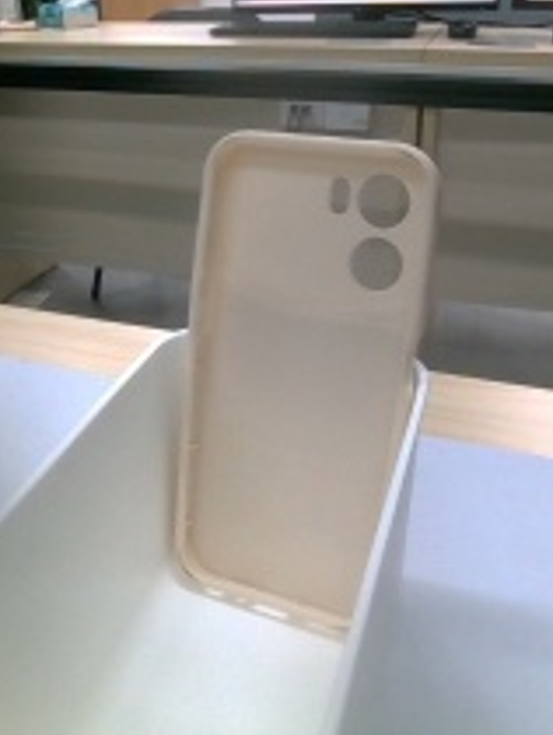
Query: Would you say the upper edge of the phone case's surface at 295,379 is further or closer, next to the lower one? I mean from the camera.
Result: Closer.
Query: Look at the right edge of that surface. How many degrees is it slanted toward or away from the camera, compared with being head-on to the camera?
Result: 18 deg toward the camera.
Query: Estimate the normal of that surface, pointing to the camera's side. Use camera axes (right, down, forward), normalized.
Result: (-0.32, 0.19, -0.93)
